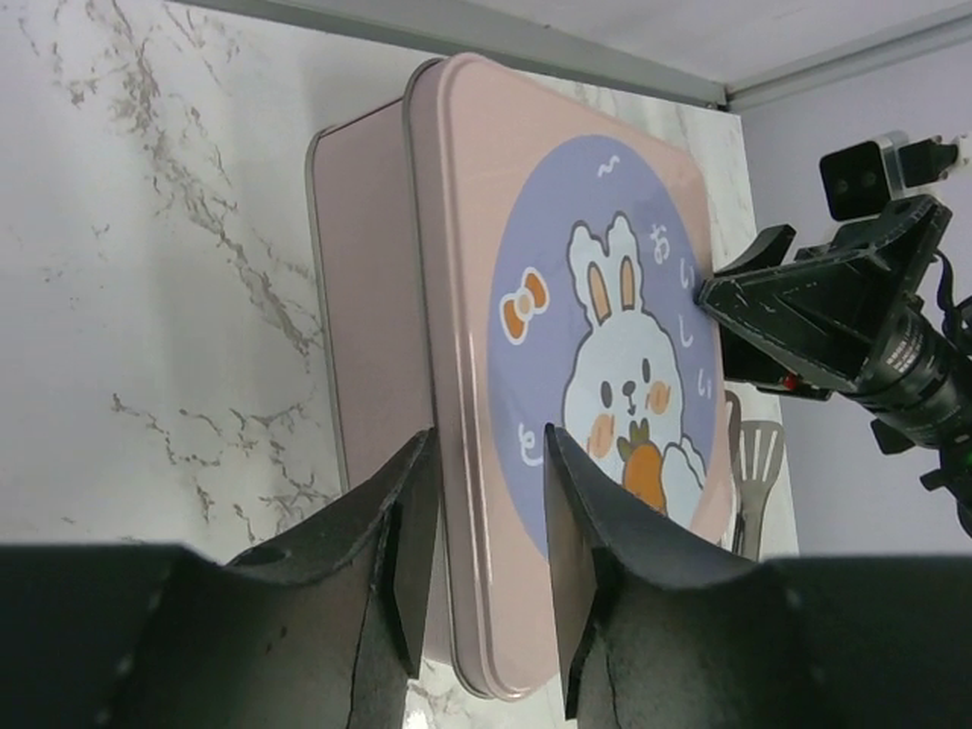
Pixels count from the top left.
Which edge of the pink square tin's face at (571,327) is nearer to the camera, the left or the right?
left
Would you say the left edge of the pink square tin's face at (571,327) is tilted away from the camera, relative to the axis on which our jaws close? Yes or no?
no
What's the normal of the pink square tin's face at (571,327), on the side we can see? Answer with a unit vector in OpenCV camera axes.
[0.74, -0.05, -0.67]
